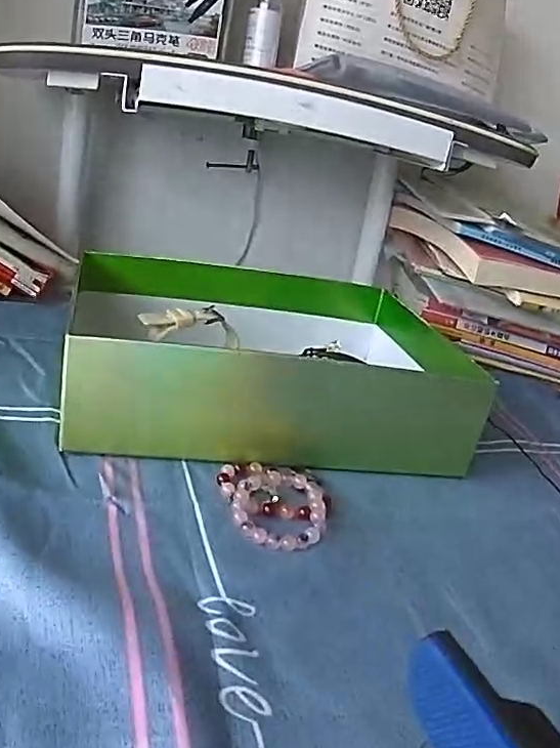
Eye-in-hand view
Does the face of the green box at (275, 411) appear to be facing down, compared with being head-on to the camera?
yes
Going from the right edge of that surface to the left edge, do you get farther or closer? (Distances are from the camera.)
closer
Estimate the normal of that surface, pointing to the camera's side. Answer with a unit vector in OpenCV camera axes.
x=0.24, y=0.42, z=-0.87
